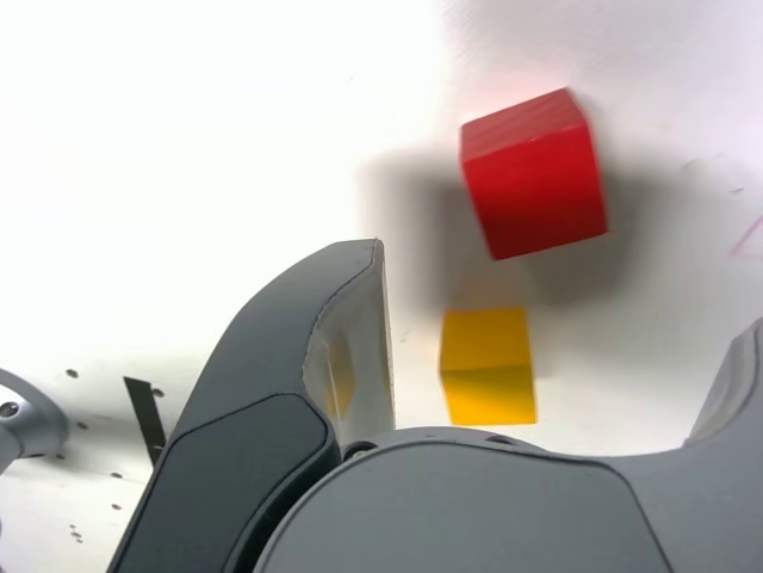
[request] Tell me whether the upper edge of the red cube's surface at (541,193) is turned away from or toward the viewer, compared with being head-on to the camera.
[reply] toward
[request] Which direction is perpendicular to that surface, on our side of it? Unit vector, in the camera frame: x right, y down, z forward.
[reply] x=-0.16, y=0.56, z=-0.81
